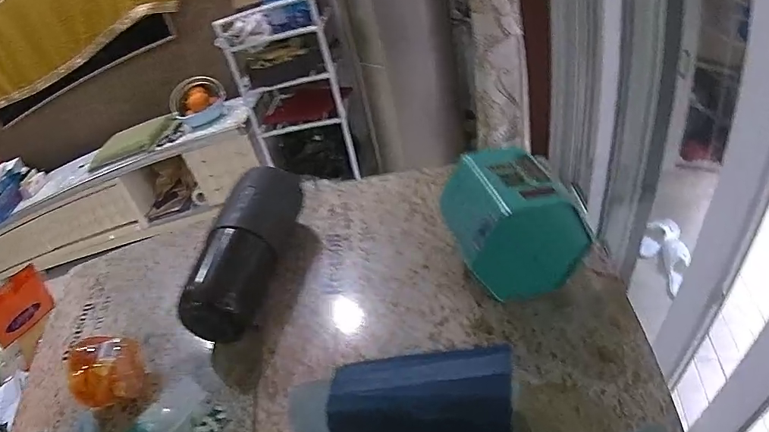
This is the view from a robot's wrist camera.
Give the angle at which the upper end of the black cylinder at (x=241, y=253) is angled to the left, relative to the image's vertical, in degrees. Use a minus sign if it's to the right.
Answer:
-22
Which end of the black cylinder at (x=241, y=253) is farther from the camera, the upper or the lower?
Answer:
the upper end
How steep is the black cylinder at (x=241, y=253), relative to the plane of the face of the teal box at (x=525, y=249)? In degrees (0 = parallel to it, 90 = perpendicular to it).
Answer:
63 deg
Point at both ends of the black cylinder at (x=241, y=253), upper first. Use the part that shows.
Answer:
(x=277, y=168) and (x=209, y=341)
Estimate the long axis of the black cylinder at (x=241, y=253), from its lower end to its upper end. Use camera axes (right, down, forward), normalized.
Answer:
x=0.17, y=-0.73, z=0.66
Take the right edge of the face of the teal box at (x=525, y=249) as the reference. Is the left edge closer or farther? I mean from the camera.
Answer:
closer
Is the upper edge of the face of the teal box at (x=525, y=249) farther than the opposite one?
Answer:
no
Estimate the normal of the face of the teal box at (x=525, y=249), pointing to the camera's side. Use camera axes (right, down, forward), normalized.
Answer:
x=0.24, y=0.56, z=-0.79
